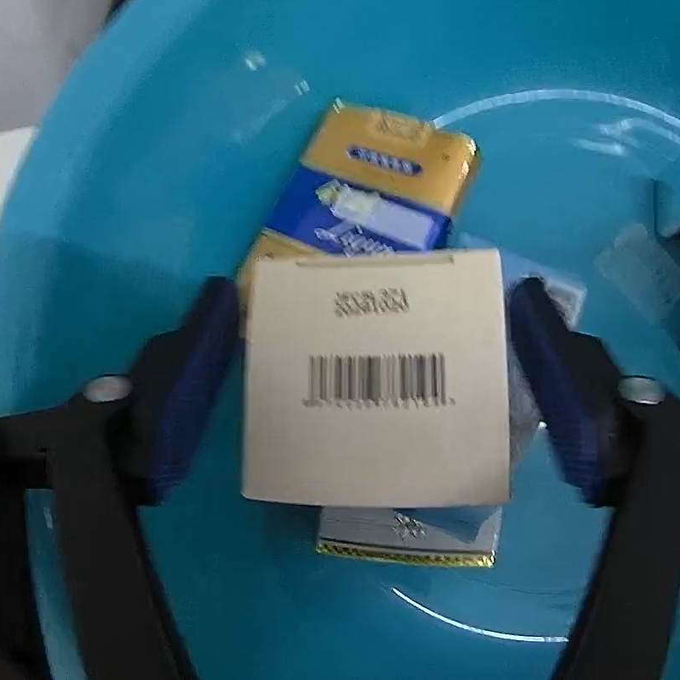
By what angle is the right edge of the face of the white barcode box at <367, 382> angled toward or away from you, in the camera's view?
Toward me by 6 degrees.
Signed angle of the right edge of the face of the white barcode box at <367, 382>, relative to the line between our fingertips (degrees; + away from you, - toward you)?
-6
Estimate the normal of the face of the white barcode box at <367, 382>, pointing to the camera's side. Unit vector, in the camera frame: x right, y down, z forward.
(-0.16, -0.18, -0.97)
